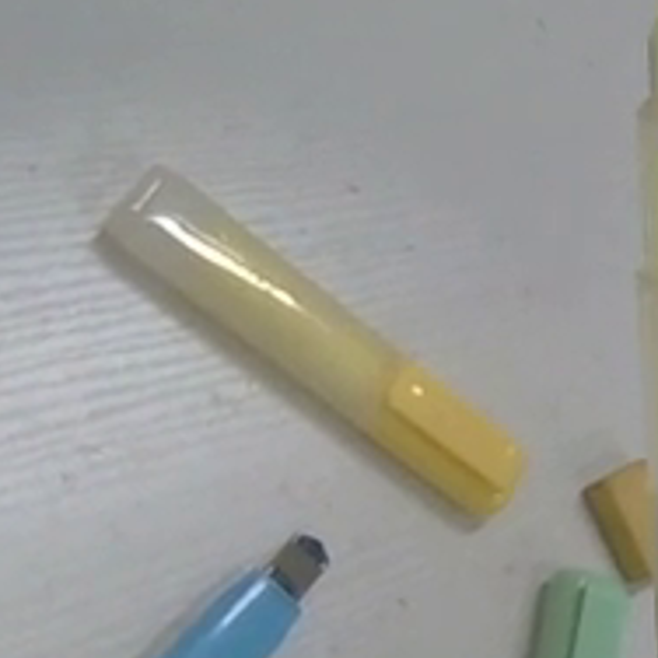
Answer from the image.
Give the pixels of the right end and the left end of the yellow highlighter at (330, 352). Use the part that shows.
(512, 493) and (126, 194)
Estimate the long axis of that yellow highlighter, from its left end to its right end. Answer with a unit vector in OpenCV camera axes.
x=0.78, y=0.61, z=0.10
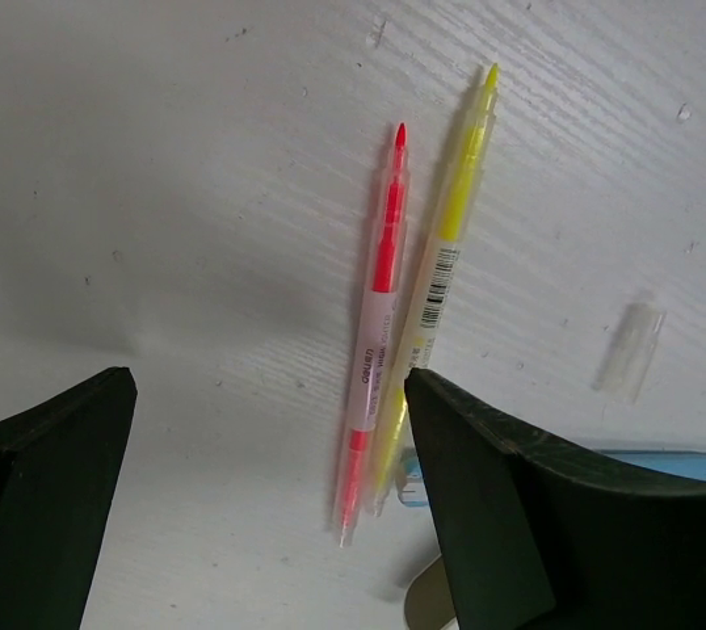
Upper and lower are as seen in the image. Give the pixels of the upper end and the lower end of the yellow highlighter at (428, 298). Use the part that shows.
(495, 64) and (365, 511)
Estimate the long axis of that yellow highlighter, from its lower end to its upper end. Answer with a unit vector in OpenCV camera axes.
x=0.21, y=-0.92, z=-0.34
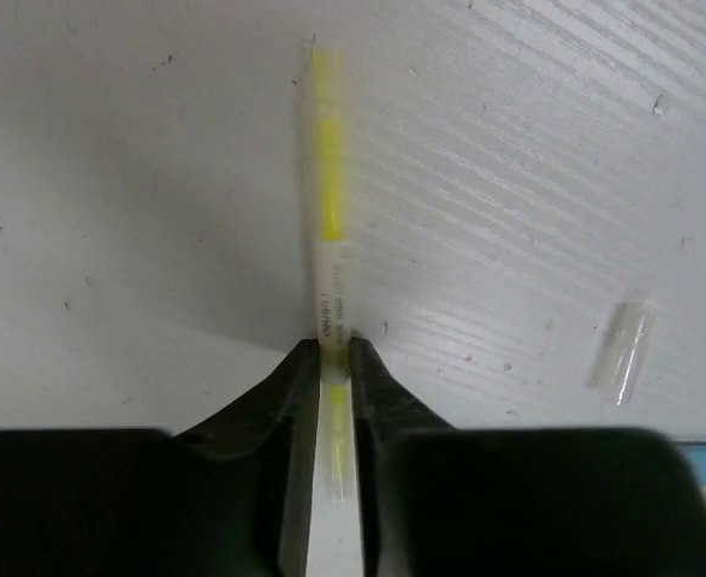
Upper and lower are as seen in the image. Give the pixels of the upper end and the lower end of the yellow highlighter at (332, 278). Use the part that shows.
(323, 49) and (340, 499)
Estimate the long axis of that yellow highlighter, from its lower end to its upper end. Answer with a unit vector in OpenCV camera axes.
x=-0.01, y=-0.90, z=-0.44
